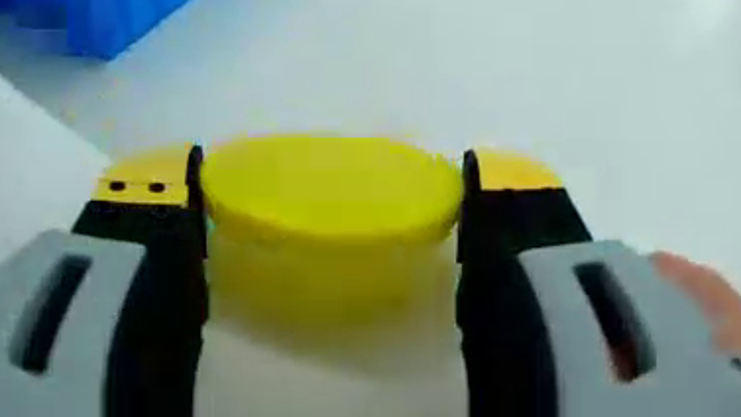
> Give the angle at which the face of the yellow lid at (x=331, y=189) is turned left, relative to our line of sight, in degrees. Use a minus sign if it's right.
-4
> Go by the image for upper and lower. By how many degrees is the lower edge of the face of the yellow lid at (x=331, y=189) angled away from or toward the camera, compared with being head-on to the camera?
50° toward
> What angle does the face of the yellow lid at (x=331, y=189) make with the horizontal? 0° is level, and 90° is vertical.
17°
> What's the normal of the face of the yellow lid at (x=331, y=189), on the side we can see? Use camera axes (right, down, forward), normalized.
x=0.09, y=-0.74, z=-0.67
